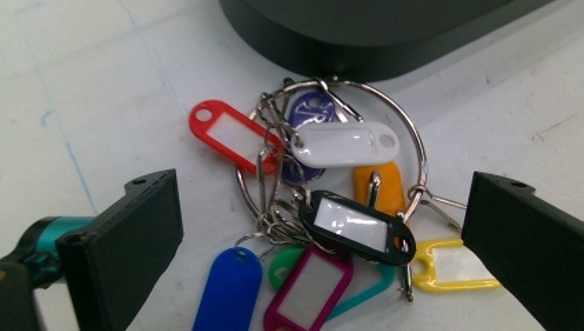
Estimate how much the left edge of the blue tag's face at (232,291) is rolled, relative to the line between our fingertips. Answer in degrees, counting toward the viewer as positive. 2
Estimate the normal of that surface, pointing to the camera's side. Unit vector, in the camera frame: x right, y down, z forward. (0.04, -0.29, -0.95)
